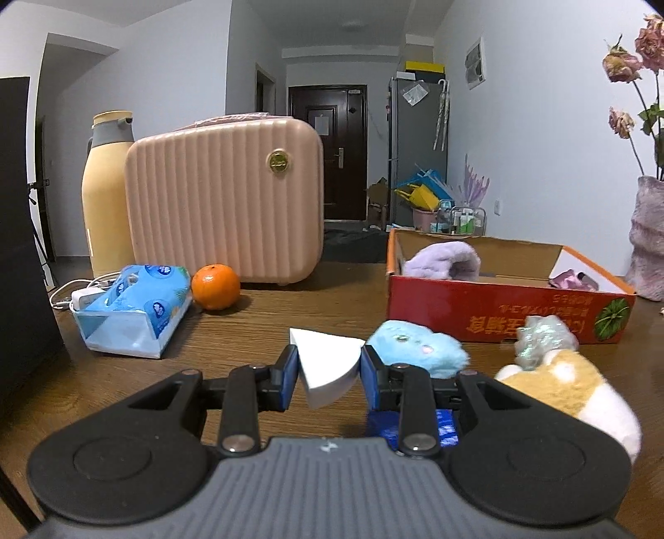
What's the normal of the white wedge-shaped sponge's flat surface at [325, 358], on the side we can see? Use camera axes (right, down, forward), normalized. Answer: [0.06, -0.87, -0.49]
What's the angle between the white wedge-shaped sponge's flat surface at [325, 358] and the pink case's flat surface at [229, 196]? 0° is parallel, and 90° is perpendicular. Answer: 80°
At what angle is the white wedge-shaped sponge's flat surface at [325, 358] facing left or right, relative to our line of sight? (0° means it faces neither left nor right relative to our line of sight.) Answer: Right by 4°
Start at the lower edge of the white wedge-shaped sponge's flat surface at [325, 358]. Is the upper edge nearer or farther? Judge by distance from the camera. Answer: Farther
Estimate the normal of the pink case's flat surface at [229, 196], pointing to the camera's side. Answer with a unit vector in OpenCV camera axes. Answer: [-0.04, 0.33, -0.94]
